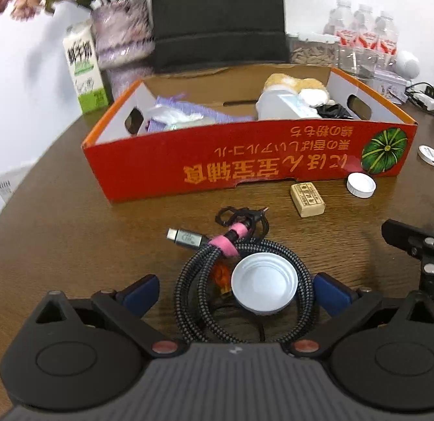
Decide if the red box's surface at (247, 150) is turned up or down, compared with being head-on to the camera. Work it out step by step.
Normal (right, down, forward): x=0.05, y=0.75, z=-0.67
Result: Down.
